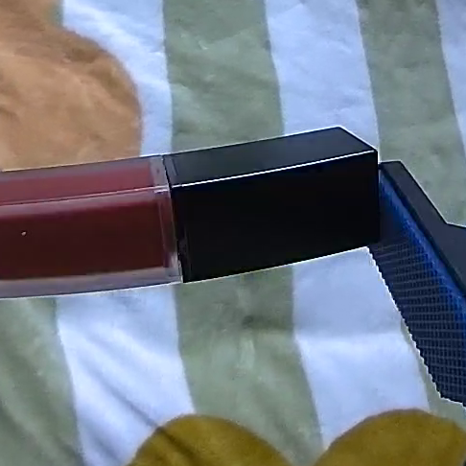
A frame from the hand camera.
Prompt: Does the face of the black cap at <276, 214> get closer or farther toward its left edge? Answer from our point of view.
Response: Closer.

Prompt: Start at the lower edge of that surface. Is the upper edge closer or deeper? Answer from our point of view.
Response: Closer.

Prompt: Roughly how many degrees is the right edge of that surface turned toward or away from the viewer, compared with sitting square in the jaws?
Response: 5 deg away.

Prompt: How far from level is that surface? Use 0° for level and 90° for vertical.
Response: 22 deg.

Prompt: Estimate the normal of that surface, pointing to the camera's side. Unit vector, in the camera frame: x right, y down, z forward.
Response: x=0.22, y=0.34, z=-0.91

